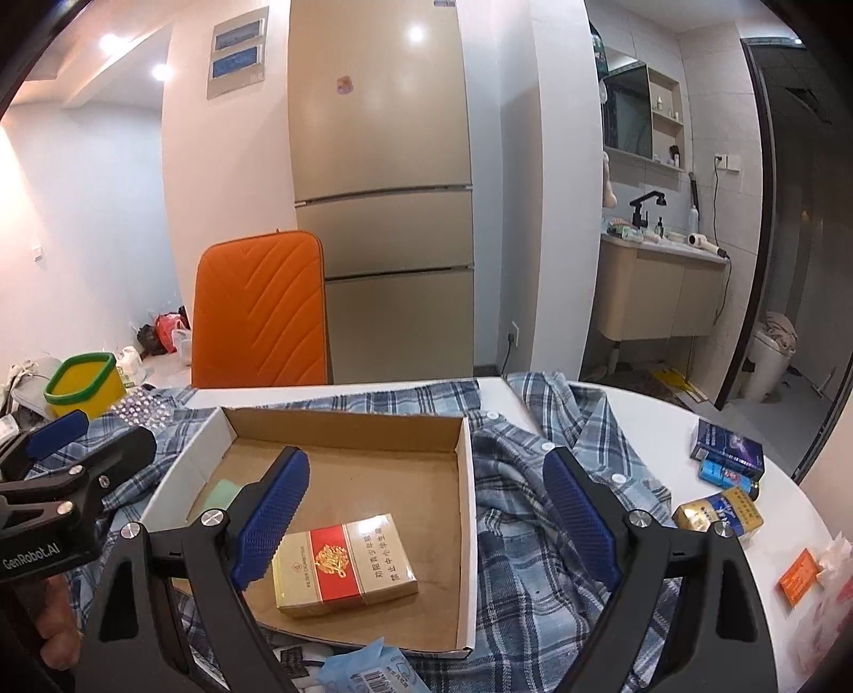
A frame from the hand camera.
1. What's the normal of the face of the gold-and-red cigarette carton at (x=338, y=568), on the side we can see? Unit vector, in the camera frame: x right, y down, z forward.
(-0.02, -0.88, -0.48)
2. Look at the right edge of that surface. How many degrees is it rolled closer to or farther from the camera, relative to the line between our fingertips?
1° closer to the camera
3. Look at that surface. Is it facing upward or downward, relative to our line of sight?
upward
